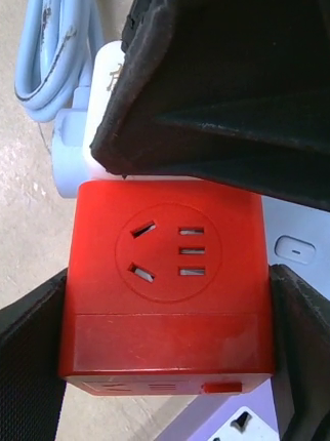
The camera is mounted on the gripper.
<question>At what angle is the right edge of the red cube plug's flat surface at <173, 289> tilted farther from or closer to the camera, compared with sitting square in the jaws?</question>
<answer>1° farther from the camera.</answer>
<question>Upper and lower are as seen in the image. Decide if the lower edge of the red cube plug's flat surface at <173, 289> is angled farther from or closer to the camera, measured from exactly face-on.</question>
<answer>Closer to the camera.</answer>
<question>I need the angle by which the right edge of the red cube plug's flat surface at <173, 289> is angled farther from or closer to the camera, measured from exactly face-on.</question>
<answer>2° closer to the camera.</answer>
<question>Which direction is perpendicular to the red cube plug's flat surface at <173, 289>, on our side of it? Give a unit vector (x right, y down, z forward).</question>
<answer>x=-0.05, y=-0.37, z=-0.93</answer>
